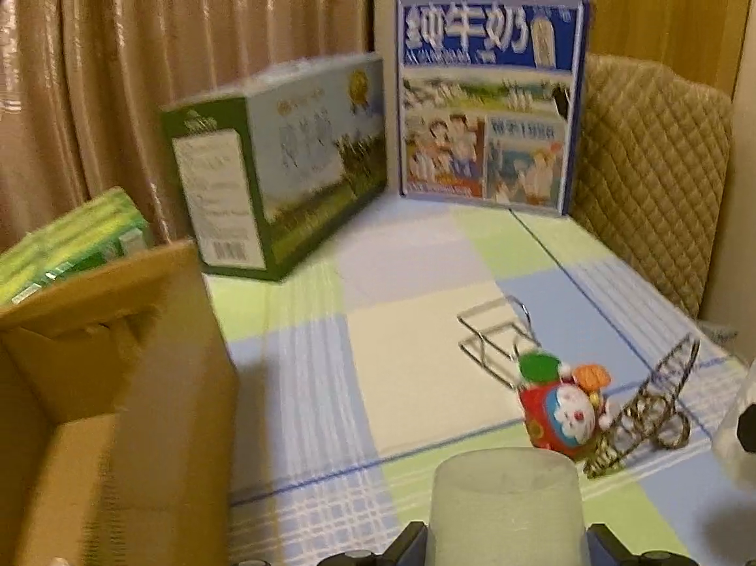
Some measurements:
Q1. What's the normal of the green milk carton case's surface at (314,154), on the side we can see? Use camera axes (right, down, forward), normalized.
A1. (0.90, 0.13, -0.42)

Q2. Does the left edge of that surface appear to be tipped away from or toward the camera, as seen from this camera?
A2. Toward.

